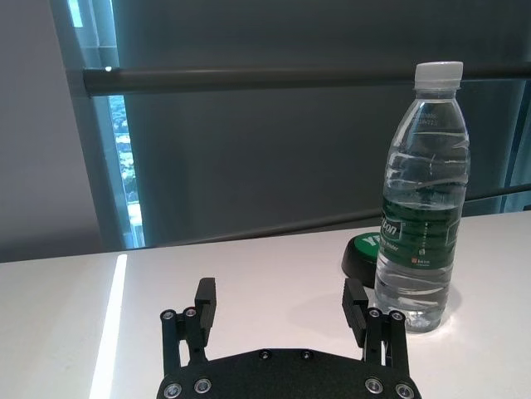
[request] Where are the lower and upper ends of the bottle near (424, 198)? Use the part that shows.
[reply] (407, 330) and (440, 62)
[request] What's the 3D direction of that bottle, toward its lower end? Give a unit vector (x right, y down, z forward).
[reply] (0.01, 0.97, 0.26)
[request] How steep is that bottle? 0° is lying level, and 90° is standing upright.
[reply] 84°
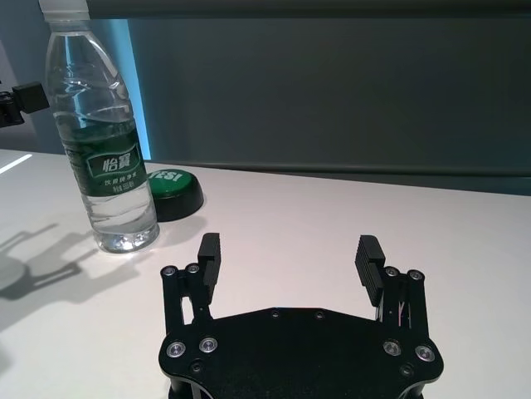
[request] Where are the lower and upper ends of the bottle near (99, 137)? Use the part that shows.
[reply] (133, 250) and (58, 0)
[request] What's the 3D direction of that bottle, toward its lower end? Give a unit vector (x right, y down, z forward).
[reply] (0.06, 0.89, 0.45)
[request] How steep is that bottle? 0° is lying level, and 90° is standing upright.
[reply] 86°
